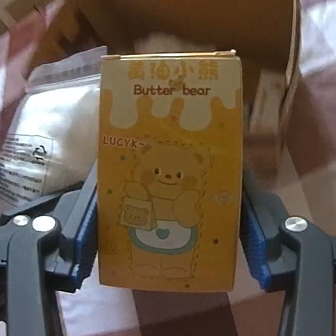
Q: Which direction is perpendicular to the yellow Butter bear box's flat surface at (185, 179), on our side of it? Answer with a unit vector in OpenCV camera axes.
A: (-0.12, 0.14, -0.98)
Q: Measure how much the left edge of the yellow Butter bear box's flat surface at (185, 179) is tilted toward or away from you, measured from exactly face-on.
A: 4 deg away.
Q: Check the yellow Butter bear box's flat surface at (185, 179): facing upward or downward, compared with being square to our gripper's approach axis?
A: Up.
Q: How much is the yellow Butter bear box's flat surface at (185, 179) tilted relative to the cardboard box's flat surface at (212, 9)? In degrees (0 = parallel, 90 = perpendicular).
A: 71 deg.
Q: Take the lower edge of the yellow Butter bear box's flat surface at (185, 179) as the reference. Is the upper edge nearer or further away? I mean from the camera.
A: Nearer.
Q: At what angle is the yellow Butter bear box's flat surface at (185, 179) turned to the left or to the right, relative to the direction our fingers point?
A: 8 deg left.
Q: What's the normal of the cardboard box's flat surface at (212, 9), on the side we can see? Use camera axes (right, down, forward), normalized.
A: (-0.31, 0.94, -0.16)
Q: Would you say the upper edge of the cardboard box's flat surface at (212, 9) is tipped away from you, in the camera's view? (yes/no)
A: No.
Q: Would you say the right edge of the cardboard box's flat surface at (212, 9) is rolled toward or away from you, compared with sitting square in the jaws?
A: Toward.
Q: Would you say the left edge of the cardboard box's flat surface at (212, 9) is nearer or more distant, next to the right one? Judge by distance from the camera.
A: More distant.
